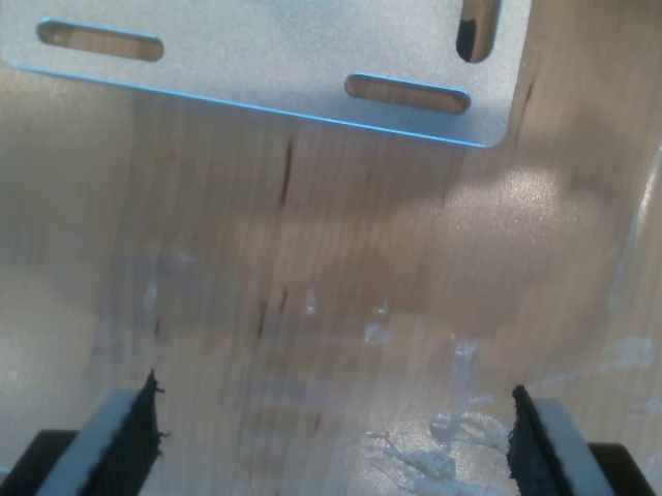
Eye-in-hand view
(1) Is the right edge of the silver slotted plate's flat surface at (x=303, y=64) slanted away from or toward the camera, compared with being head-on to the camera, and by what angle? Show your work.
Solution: Normal (right, down, forward): (-0.04, 0.19, -0.98)
Result: 5° toward the camera.
